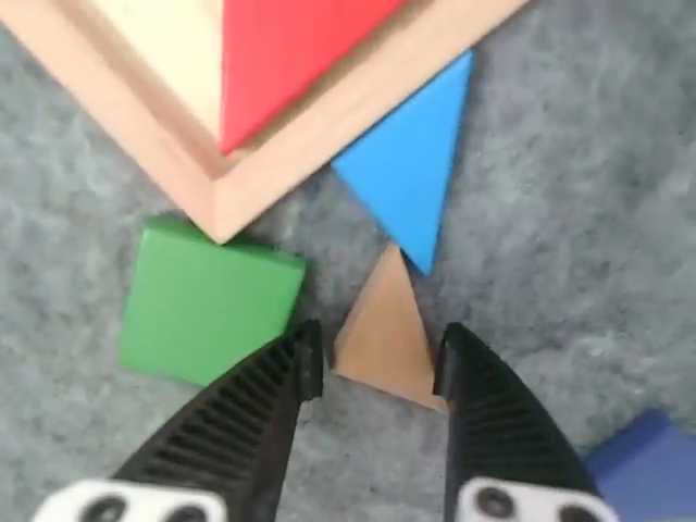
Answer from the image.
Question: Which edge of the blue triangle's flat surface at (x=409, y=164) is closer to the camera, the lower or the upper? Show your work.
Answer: Normal (right, down, forward): (0.02, 0.39, -0.92)
Result: The upper edge

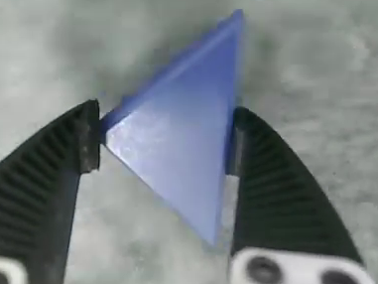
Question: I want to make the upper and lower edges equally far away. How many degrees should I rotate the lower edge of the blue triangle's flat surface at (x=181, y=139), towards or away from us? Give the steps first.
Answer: Normal (right, down, forward): (0.05, 0.49, -0.87)
Result: Turn it 29 deg towards us

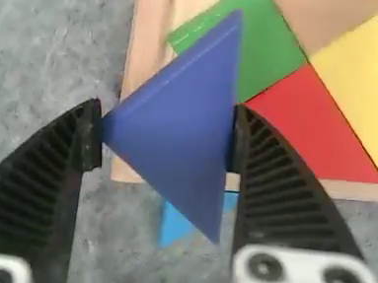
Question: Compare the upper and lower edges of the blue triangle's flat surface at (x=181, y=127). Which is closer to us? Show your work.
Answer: Normal (right, down, forward): (0.25, 0.40, -0.88)
Result: The upper edge

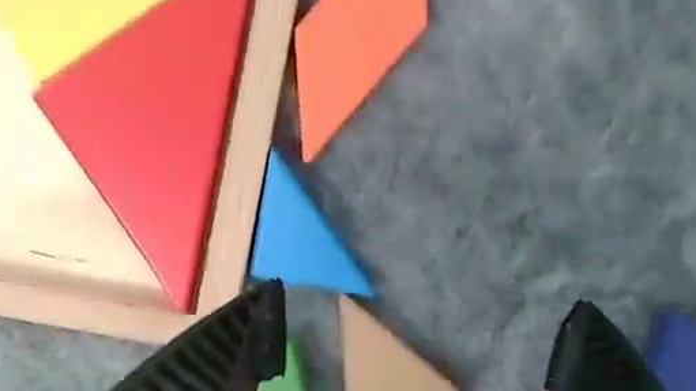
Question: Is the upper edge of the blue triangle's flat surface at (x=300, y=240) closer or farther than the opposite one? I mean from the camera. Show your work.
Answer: Normal (right, down, forward): (0.04, 0.11, -0.99)
Result: Closer

